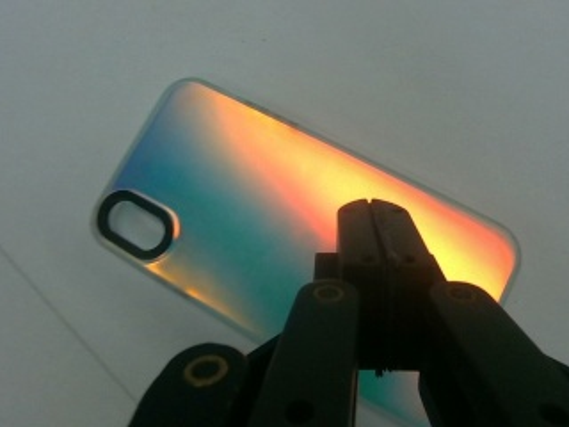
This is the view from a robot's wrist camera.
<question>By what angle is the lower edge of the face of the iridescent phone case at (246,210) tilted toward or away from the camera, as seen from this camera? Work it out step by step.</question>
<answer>Normal (right, down, forward): [-0.21, -0.20, -0.96]
Result: toward by 12 deg</answer>
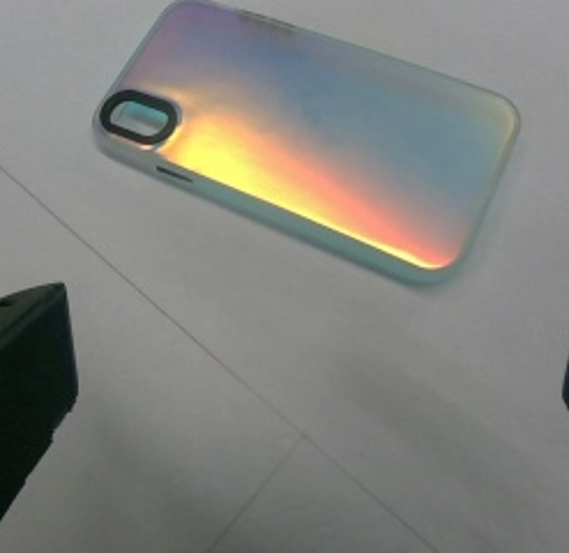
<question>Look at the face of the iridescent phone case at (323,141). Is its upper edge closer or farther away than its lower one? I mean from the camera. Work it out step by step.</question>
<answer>Normal (right, down, forward): [-0.03, -0.35, -0.93]
Result: farther away</answer>
